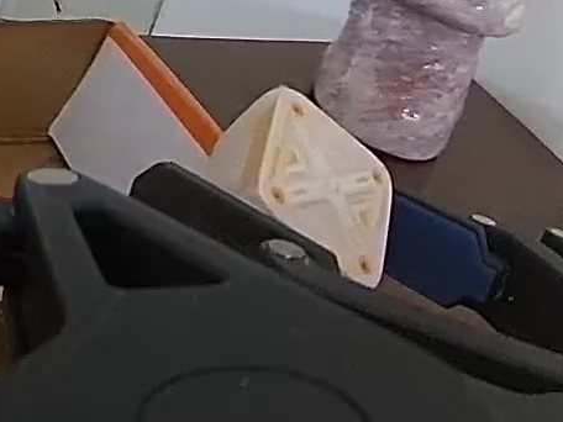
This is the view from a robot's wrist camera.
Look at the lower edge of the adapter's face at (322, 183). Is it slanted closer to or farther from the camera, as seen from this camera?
closer to the camera
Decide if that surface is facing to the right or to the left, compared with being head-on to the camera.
to the right
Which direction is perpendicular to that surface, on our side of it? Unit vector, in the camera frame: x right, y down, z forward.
x=0.64, y=-0.51, z=-0.57
